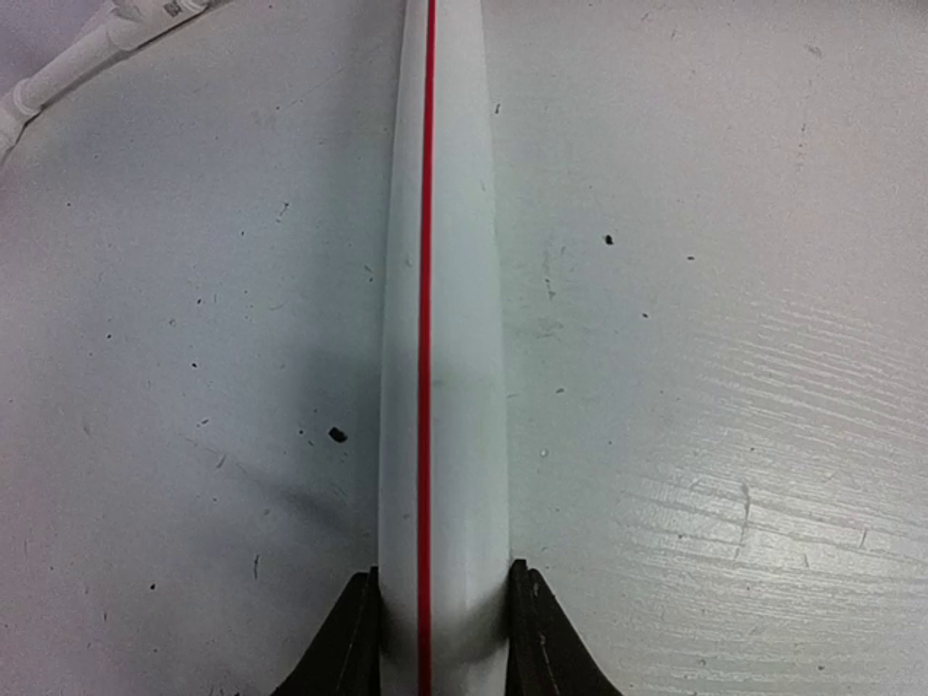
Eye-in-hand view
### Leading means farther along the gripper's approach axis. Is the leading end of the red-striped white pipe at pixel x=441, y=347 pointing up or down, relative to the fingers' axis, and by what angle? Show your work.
Ends: upper x=439, y=0; lower x=446, y=695
Axis, lower to upper (right, down, forward): [-0.03, -0.93, 0.36]
Fingers: [-0.02, -0.45, 0.89]
Result: 43 deg up

